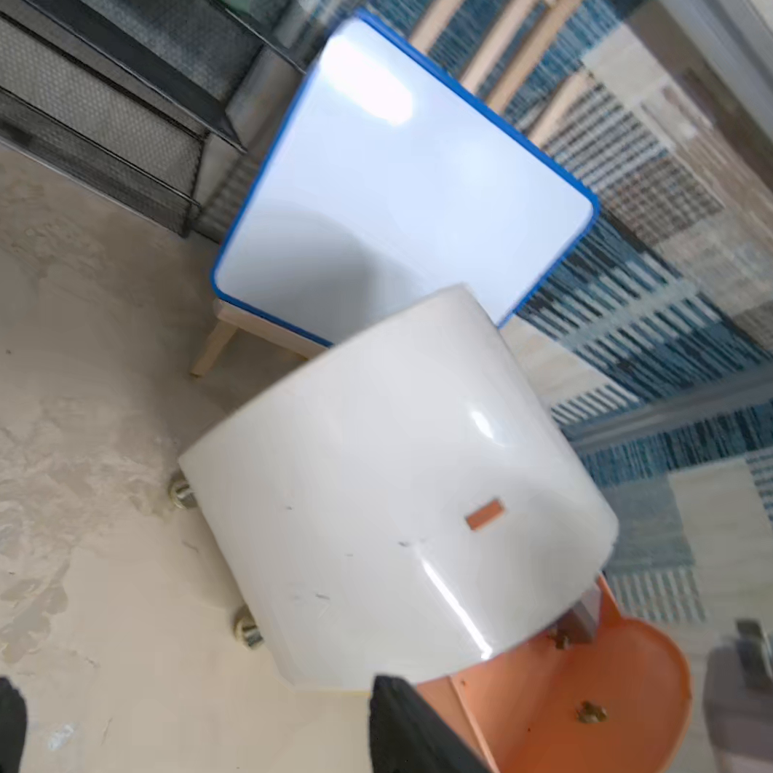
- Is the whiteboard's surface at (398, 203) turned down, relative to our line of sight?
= Yep
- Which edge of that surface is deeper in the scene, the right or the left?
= The right edge
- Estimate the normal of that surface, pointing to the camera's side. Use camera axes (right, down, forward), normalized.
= x=0.31, y=0.59, z=-0.75
